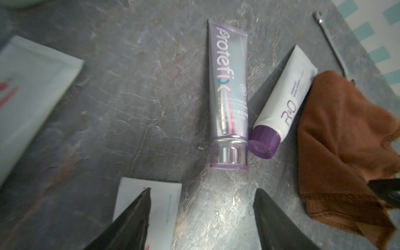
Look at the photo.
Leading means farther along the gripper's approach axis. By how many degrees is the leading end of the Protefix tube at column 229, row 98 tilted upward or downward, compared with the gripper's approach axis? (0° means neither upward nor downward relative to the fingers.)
upward by 48°
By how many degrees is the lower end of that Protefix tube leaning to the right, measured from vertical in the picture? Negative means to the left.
3
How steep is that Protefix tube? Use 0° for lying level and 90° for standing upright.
3°
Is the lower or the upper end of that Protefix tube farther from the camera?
the upper end
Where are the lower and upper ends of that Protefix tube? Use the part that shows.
column 232, row 169 and column 225, row 16
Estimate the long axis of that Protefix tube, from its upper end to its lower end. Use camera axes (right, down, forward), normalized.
[-0.01, 0.97, -0.24]
